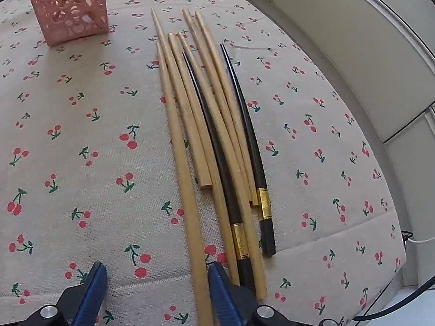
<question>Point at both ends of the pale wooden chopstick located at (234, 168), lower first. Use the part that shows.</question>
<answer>(263, 299) and (186, 43)</answer>
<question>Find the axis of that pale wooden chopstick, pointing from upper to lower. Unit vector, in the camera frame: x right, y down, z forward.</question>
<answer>(0.24, 0.87, -0.43)</answer>
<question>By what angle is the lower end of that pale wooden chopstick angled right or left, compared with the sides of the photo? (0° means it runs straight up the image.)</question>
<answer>17° right</answer>
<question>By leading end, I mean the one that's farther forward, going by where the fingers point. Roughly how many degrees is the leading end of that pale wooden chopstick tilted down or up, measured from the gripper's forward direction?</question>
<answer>58° up</answer>
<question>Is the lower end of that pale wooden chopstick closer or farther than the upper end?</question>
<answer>closer</answer>
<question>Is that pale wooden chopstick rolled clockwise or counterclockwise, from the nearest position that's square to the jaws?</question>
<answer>counterclockwise</answer>
